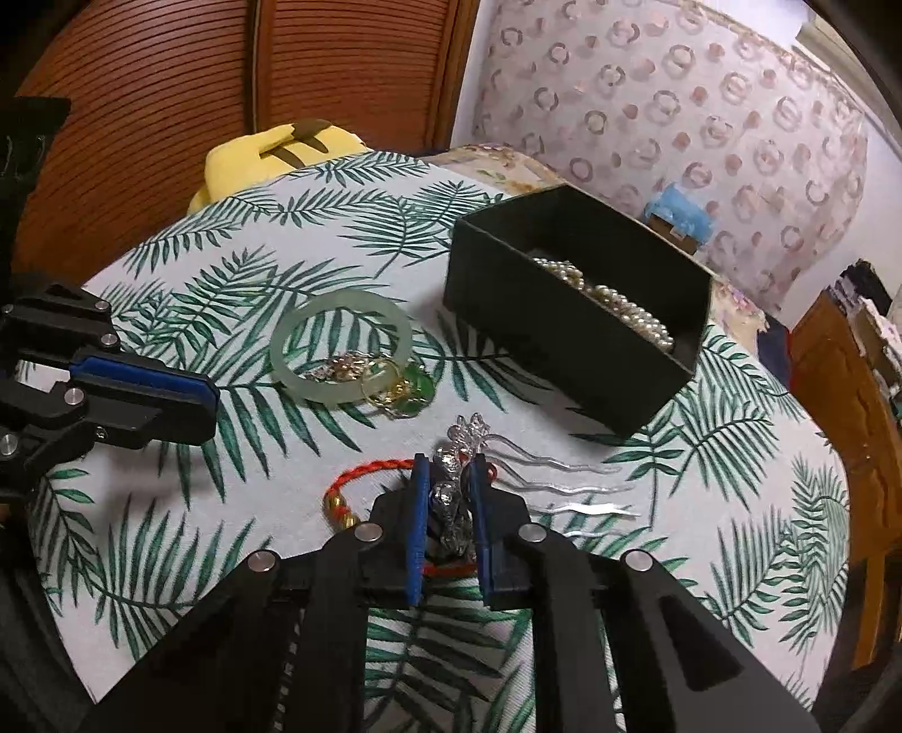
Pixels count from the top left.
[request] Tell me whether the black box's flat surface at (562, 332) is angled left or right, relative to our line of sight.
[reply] Left.
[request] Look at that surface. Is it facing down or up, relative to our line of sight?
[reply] Down.
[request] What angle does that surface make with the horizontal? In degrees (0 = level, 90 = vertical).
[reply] 89°.
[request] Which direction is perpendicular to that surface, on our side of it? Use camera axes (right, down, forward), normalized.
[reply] [-0.65, 0.54, -0.53]
